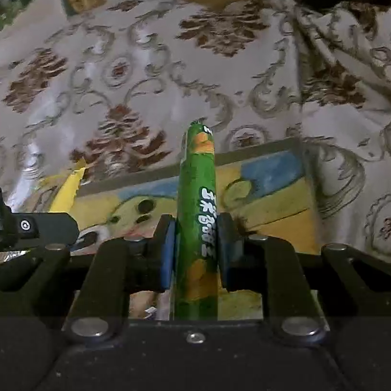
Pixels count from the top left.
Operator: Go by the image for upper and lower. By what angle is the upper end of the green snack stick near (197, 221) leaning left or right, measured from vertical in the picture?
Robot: right by 1°
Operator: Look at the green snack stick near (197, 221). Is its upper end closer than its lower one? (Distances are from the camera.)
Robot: nope
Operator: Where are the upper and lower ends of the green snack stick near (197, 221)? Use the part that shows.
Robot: (199, 122) and (195, 319)
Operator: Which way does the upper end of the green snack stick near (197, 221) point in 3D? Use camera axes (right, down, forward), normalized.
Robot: x=0.02, y=-0.76, z=0.65
